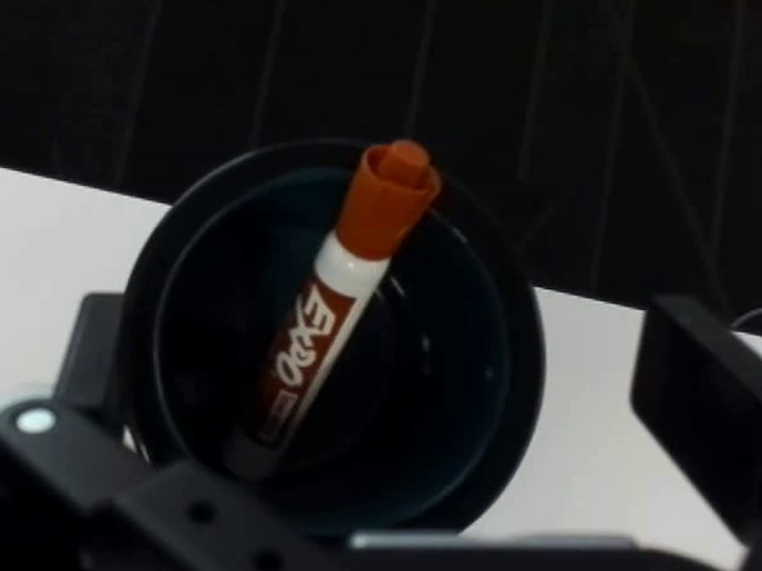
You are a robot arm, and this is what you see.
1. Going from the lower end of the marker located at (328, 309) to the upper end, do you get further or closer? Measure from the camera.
Closer.
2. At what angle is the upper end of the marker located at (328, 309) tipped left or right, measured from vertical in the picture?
Right by 28 deg.
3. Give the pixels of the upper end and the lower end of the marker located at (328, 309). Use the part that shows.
(416, 143) and (241, 477)
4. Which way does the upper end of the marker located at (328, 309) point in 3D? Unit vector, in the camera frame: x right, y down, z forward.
x=0.39, y=-0.70, z=-0.59
